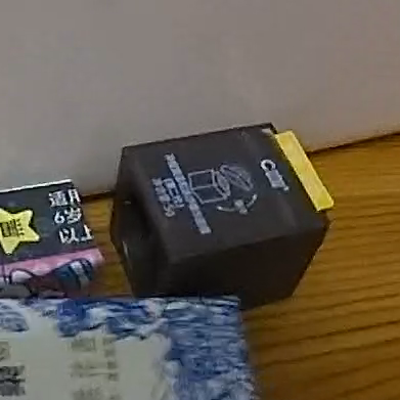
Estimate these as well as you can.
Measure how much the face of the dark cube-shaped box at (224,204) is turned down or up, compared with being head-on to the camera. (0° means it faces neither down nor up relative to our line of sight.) Up by 38 degrees.
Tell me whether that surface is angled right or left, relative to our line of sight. Right.
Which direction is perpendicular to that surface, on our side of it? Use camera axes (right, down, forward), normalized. x=0.21, y=-0.60, z=-0.77
